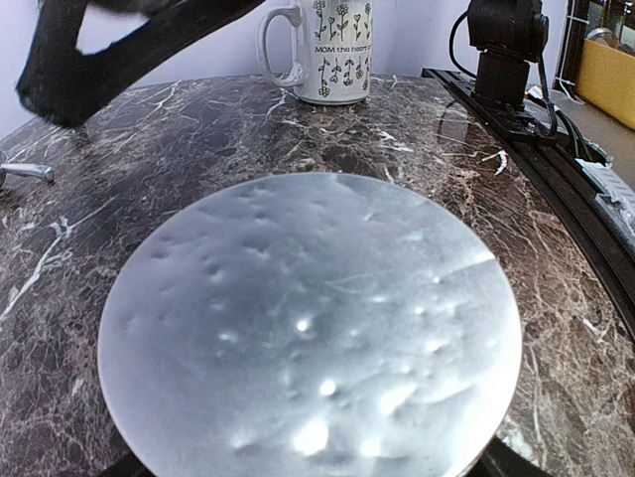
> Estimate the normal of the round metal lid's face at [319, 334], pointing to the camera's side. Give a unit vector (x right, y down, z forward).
[-0.01, -0.73, -0.69]
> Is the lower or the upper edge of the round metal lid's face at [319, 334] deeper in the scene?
Upper.
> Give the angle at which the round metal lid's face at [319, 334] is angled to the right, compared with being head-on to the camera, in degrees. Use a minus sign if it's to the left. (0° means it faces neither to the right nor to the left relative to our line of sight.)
0
